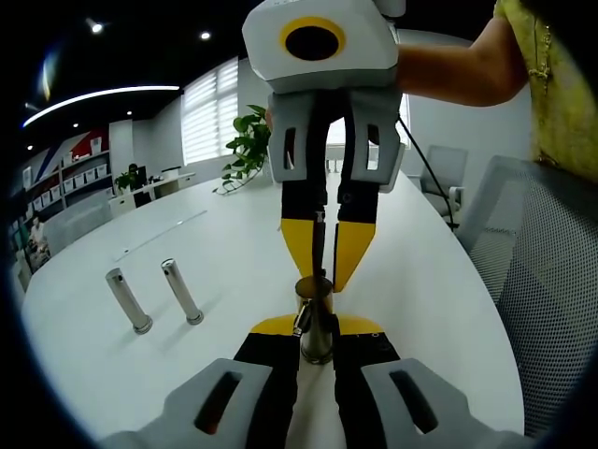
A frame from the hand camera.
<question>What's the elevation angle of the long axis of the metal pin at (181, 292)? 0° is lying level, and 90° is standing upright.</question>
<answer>89 deg</answer>
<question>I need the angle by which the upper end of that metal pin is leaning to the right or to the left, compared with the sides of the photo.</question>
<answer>27 deg to the left</answer>
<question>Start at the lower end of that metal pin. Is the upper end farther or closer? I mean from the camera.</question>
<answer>closer</answer>
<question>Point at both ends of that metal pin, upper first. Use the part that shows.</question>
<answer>(166, 260) and (198, 323)</answer>
